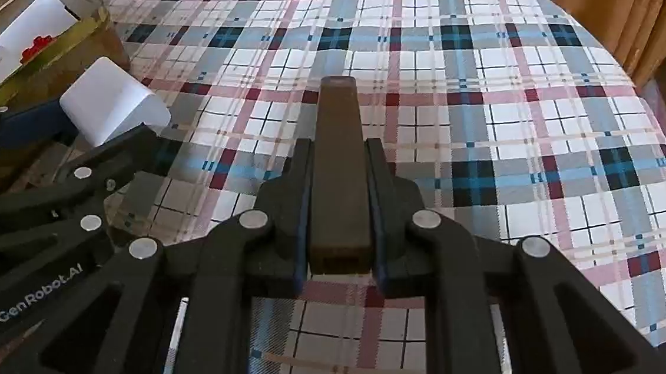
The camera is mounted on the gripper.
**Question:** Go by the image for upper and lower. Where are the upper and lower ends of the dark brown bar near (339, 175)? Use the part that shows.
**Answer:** (336, 76) and (343, 273)

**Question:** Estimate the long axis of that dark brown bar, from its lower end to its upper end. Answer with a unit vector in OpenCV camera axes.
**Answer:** x=-0.01, y=-0.69, z=0.72

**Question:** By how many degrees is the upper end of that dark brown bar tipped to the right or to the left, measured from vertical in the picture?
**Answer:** 2 degrees left.

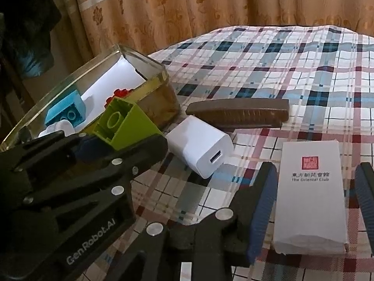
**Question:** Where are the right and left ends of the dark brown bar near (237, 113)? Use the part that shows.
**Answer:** (288, 114) and (186, 112)

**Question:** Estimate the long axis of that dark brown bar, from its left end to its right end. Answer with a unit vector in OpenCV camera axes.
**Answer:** x=0.90, y=0.04, z=-0.44

